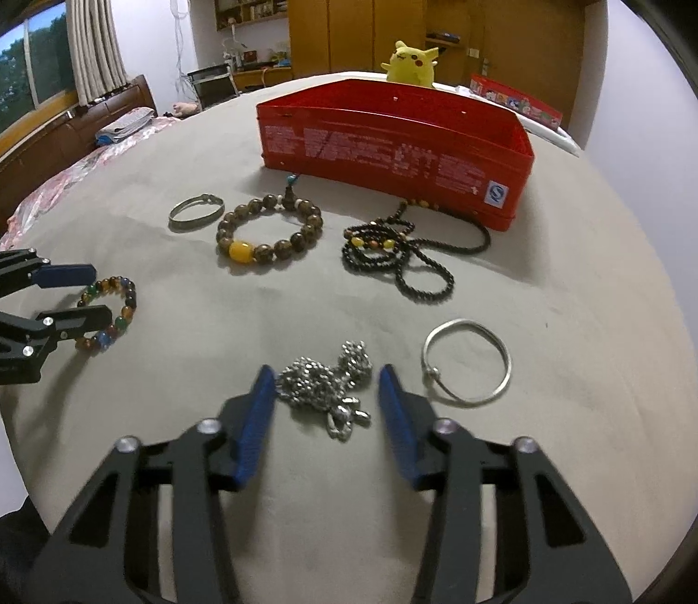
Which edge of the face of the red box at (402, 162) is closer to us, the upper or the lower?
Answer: the upper edge
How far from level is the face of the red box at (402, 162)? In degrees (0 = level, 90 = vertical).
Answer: 88°
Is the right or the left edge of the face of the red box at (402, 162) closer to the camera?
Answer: the right edge
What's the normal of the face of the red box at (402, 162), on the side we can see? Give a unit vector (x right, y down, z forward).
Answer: (-0.44, 0.68, -0.59)
